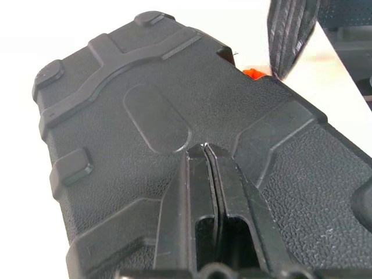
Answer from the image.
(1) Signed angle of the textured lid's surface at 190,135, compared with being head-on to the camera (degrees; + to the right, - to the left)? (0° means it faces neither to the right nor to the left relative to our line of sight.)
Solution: -17
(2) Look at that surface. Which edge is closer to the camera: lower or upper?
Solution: Lower
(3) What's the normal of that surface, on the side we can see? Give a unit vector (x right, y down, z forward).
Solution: [-0.26, -0.53, -0.81]
